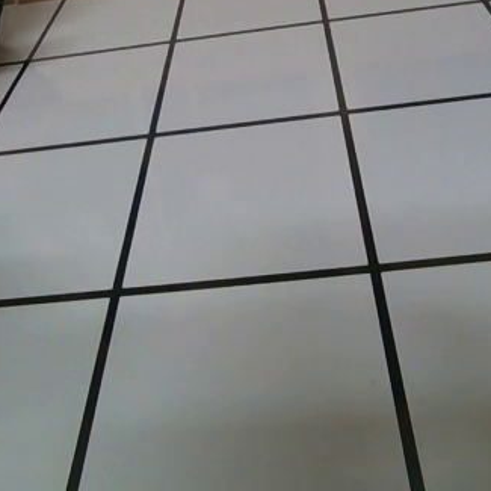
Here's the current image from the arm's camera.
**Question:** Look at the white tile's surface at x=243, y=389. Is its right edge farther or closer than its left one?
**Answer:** closer

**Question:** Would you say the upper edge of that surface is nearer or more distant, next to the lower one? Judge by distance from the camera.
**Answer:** more distant

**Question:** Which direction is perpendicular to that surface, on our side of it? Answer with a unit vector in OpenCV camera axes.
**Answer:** (-0.16, -0.66, -0.73)

